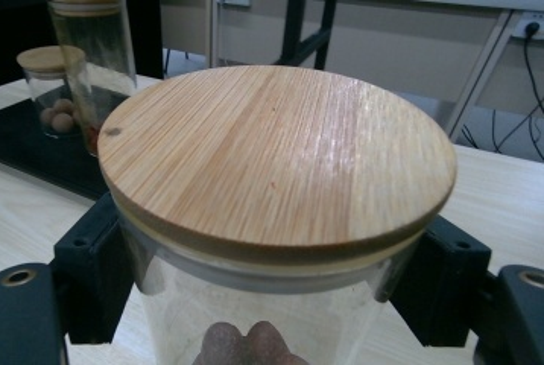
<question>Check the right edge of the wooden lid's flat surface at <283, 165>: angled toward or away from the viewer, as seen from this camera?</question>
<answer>away</answer>
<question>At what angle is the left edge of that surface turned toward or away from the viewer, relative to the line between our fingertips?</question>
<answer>1 degree away</answer>
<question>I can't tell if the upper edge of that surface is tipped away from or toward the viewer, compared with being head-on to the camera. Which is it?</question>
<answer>away</answer>
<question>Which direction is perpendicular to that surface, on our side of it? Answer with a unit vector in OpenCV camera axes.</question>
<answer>x=0.09, y=-0.78, z=-0.62</answer>
